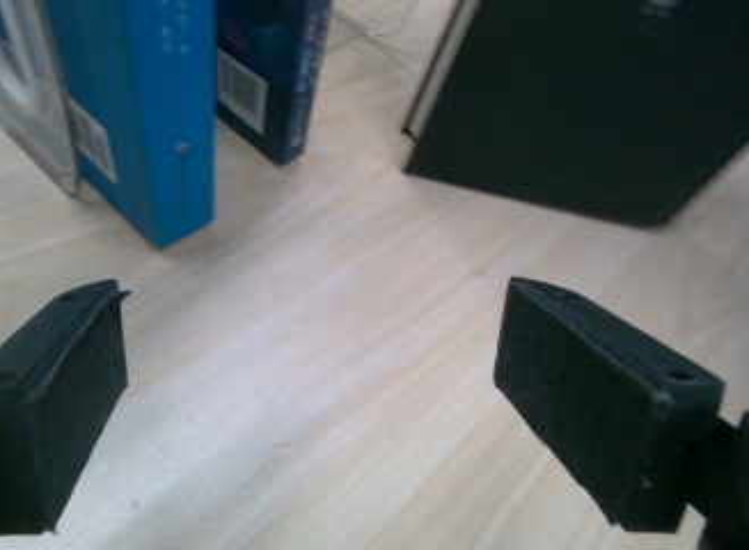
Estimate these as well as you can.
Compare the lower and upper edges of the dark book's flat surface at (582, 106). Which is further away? lower
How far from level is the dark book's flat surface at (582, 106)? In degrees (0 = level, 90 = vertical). 86°
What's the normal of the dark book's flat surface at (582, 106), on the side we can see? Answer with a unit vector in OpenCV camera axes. (-0.02, 0.74, -0.68)
